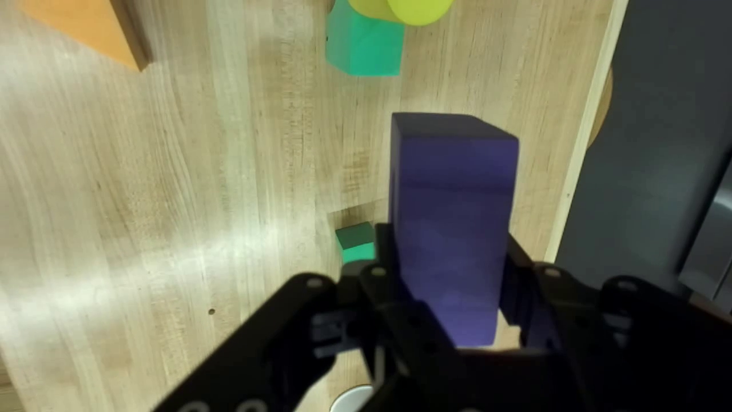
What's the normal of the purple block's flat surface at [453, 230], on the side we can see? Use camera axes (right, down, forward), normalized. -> [0.05, 0.24, -0.97]
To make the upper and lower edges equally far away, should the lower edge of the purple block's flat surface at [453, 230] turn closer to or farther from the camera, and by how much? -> Turn it closer to the camera by 18 deg
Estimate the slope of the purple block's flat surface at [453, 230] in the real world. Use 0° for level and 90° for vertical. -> 19 deg
